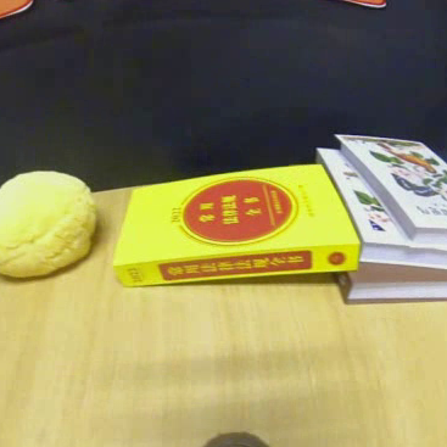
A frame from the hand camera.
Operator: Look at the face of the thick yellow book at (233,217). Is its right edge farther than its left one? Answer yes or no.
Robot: No.
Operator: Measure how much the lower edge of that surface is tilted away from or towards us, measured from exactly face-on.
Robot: 53° towards.
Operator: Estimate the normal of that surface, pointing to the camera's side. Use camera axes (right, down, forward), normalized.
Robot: x=-0.20, y=-0.77, z=-0.61
